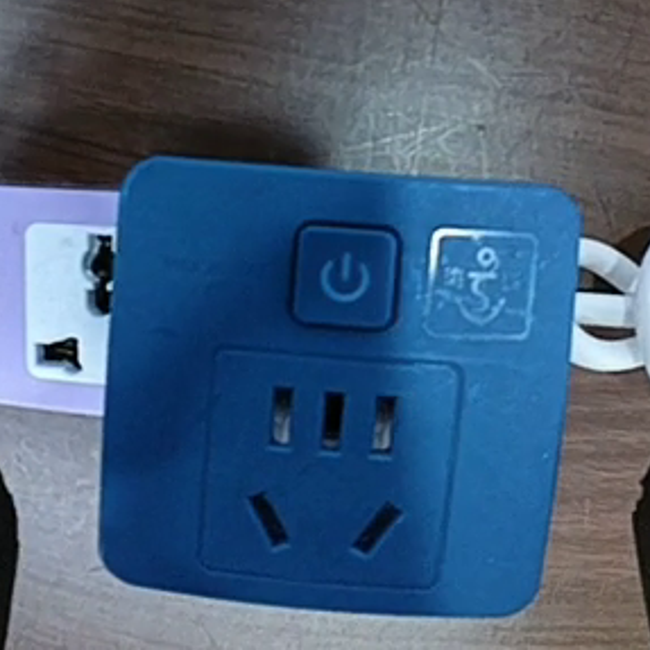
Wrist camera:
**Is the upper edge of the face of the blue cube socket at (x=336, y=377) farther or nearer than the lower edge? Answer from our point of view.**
nearer

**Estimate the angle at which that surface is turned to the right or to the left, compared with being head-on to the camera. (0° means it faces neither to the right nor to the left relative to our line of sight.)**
2° left

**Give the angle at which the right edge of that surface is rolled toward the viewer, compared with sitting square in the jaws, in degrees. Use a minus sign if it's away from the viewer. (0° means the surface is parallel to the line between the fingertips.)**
2

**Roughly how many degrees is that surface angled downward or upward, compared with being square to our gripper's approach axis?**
33° up

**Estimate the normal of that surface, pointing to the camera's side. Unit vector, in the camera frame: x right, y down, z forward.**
[-0.04, 0.13, -0.99]

